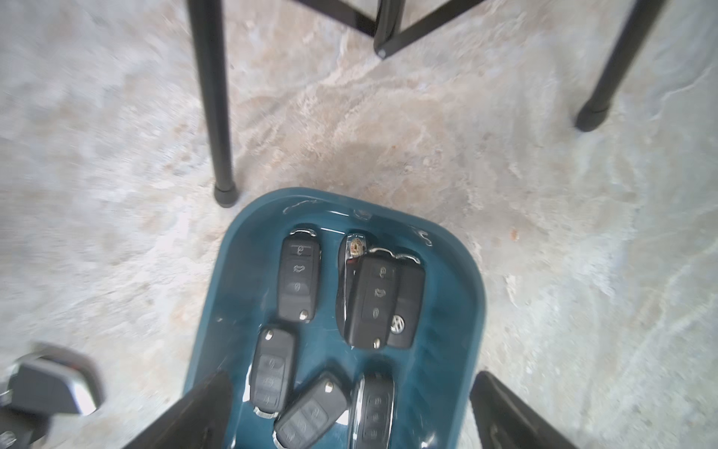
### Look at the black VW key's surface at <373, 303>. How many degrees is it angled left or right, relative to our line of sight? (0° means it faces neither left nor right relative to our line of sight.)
11° right

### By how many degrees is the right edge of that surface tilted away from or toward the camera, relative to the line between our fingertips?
6° away from the camera

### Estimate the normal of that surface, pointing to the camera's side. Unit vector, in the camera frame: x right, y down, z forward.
(0.13, -0.04, -0.99)

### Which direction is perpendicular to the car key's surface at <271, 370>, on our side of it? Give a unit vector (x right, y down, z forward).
(0.02, -0.05, -1.00)

